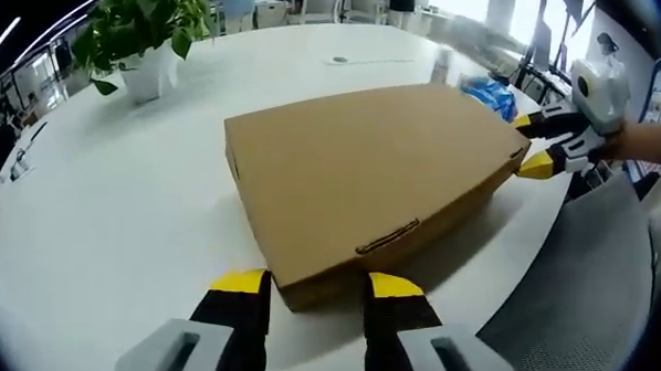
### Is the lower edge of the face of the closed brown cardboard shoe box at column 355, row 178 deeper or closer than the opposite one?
closer

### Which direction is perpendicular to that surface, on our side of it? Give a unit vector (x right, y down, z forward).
[0.06, -0.66, -0.74]

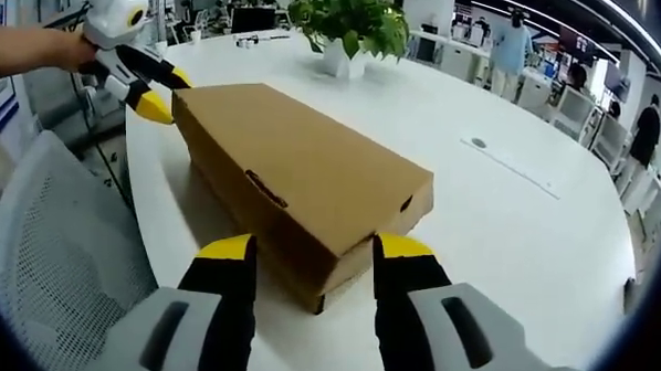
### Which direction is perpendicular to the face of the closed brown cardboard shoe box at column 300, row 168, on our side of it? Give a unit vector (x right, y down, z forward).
[0.14, -0.71, -0.69]

